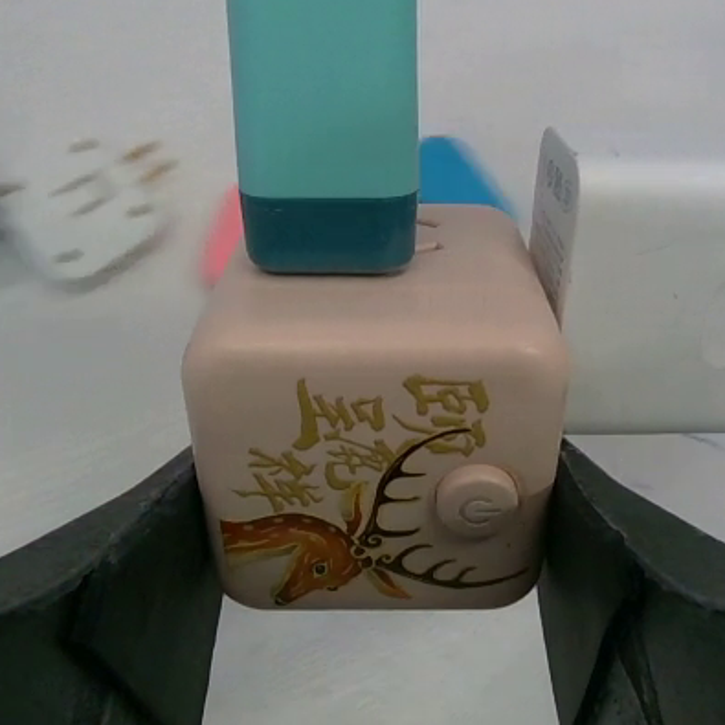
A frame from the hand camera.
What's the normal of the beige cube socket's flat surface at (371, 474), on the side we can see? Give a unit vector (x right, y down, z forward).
x=-0.04, y=0.46, z=-0.89

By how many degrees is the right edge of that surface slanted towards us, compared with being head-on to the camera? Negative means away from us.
1

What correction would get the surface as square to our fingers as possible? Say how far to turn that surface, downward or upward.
Turn it down by 24°.

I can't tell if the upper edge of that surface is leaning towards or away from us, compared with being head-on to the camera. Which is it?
Towards.

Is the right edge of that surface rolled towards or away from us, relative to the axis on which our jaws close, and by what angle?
Away by 2°.

